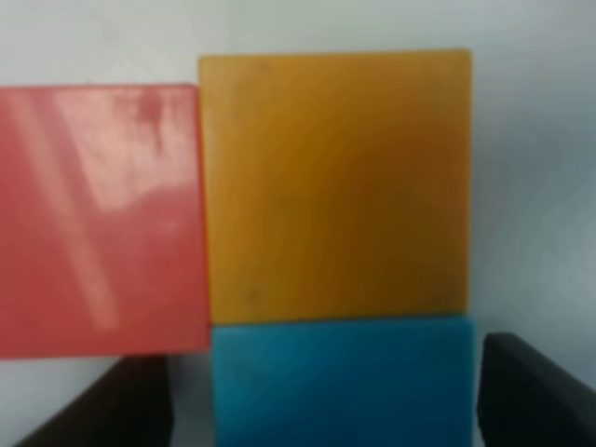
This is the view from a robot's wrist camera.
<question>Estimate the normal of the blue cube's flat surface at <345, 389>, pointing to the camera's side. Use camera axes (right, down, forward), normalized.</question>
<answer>x=0.07, y=0.09, z=-0.99</answer>
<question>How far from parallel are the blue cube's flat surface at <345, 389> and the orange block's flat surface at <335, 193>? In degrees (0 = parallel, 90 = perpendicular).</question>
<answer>2°.</answer>
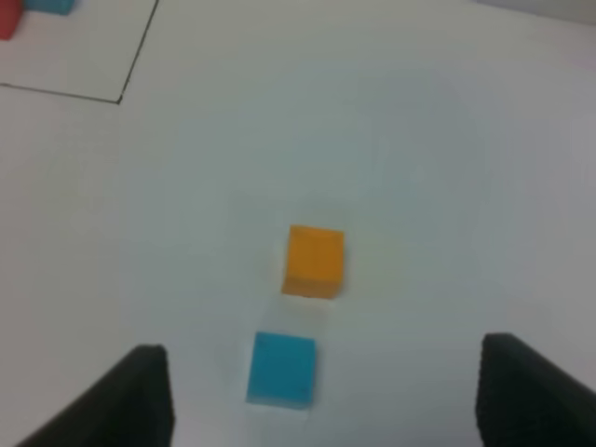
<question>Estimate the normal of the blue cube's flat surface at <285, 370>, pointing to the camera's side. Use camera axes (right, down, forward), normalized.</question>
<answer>x=0.15, y=-0.39, z=-0.91</answer>
